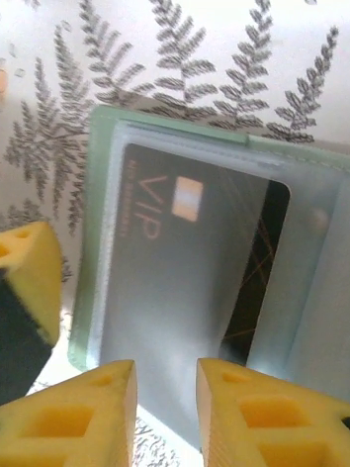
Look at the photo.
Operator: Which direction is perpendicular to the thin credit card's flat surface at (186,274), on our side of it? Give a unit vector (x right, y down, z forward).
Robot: (-0.66, 0.11, -0.74)
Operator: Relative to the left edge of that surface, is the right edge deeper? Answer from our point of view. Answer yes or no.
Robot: no
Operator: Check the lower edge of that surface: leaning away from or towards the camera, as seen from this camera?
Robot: away from the camera
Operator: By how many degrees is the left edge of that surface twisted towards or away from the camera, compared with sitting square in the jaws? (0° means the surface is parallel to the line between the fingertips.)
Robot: away from the camera by 43°
